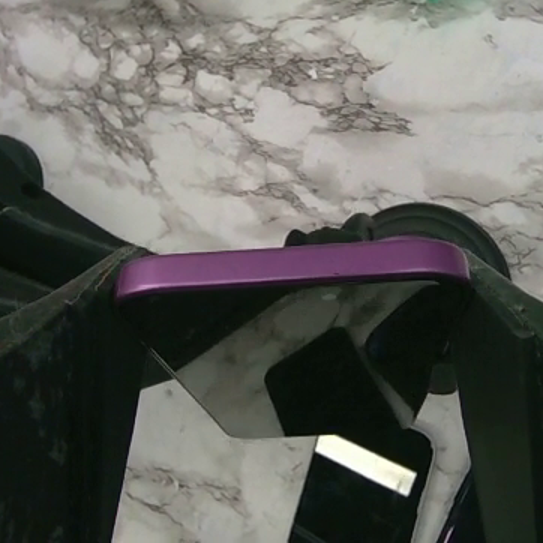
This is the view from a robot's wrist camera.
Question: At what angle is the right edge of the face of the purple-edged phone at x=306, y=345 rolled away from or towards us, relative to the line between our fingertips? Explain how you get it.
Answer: Normal (right, down, forward): x=0.00, y=0.85, z=-0.53
Line between the fingertips: x=1.00, y=-0.01, z=-0.09
Result: away by 3°

